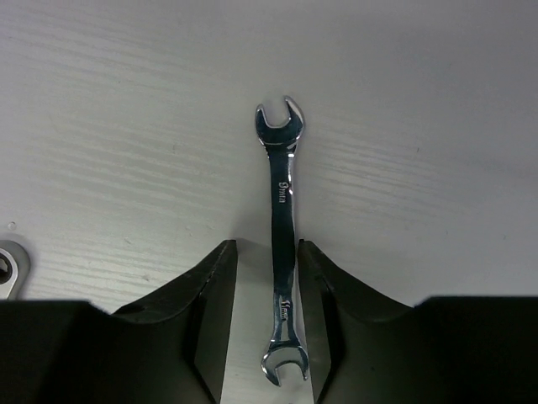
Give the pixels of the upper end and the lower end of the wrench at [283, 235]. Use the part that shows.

[278, 96] and [288, 385]

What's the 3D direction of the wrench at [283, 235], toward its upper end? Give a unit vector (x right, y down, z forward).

[-0.04, -0.97, -0.23]

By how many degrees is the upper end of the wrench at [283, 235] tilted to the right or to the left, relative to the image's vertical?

to the left by 2 degrees

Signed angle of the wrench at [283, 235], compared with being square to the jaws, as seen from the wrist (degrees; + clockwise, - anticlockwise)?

-2

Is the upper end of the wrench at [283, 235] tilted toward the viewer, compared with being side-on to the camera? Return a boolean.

true

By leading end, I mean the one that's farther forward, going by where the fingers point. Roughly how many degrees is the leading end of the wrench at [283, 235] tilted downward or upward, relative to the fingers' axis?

upward by 54 degrees

